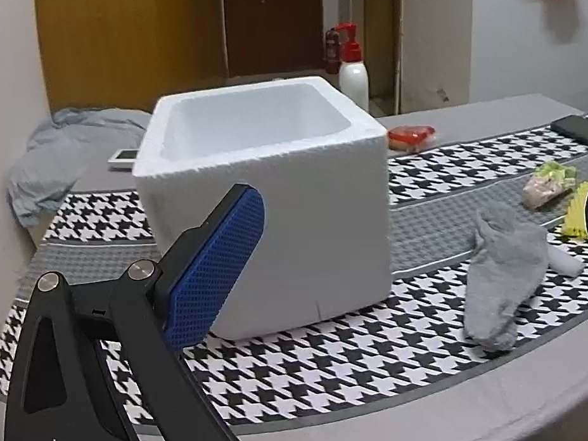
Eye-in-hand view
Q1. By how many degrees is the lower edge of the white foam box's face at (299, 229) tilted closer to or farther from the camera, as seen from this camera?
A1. Farther from the camera by 34 degrees.

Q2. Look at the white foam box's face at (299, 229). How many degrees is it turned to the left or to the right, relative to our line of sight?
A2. To the right by 17 degrees.

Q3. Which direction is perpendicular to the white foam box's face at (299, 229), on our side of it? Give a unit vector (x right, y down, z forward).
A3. (0.23, 0.53, -0.82)

